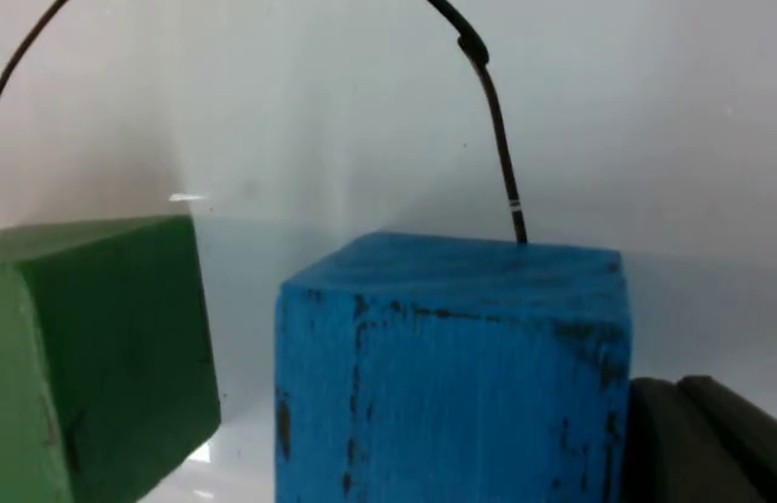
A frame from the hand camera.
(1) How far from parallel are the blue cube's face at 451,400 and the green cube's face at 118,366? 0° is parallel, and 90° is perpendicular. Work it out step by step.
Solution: Normal (right, down, forward): (-0.30, 0.06, -0.95)
Other normal: (0.95, -0.09, -0.29)
Result: 89°
